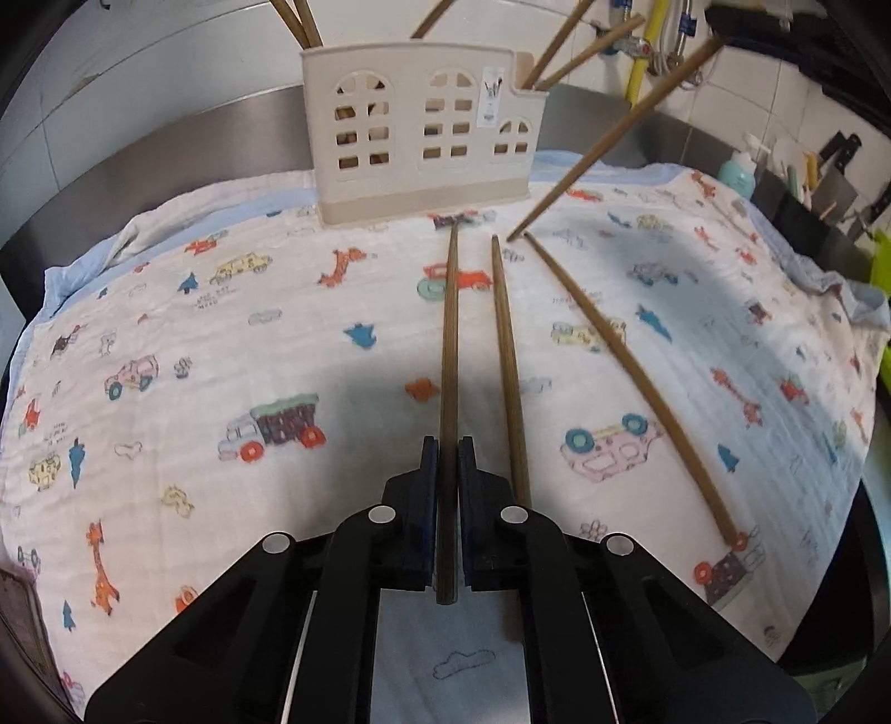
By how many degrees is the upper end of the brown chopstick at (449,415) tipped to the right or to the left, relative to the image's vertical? 1° to the right
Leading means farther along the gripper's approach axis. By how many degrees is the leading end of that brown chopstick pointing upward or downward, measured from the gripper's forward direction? 34° upward
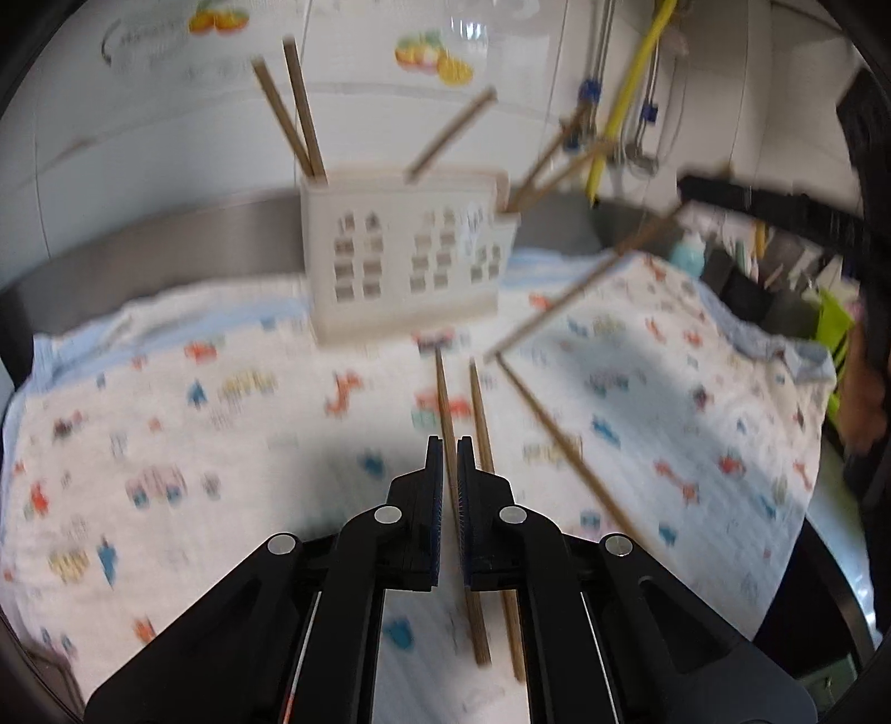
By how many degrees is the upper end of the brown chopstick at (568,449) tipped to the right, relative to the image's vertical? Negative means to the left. -37
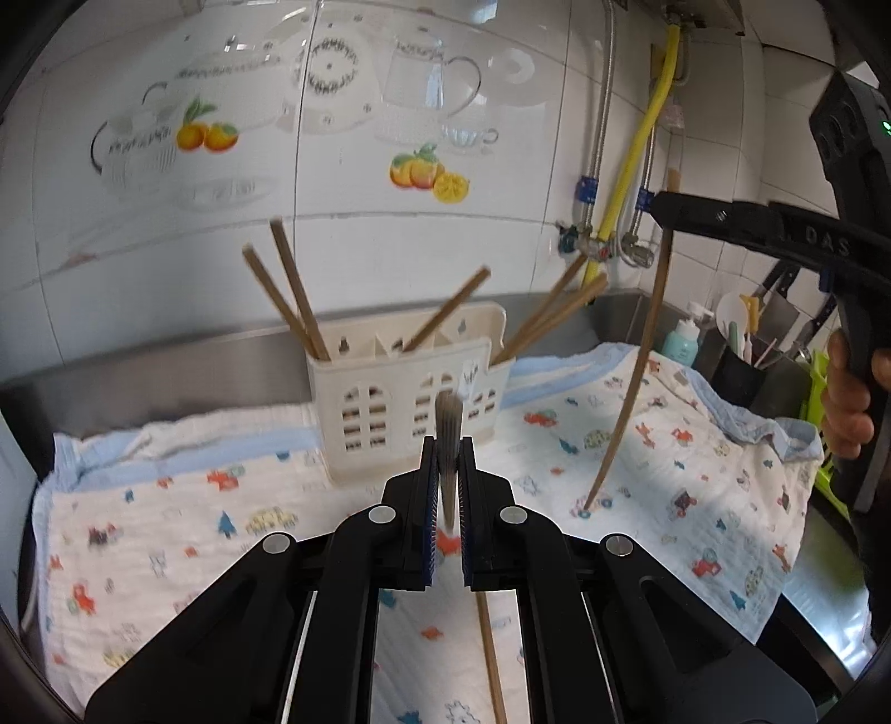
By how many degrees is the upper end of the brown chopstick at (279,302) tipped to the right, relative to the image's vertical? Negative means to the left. -34
